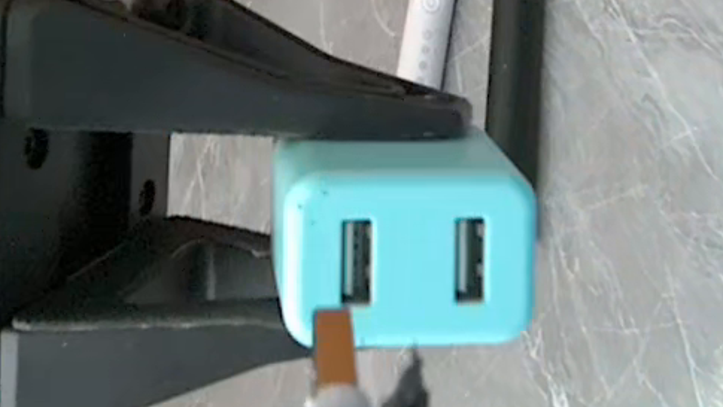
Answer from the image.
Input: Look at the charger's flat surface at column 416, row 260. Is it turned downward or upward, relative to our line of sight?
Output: Down
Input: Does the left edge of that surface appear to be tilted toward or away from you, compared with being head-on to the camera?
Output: Toward
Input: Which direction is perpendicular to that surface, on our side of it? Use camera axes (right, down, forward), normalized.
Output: [0.08, 0.19, -0.98]
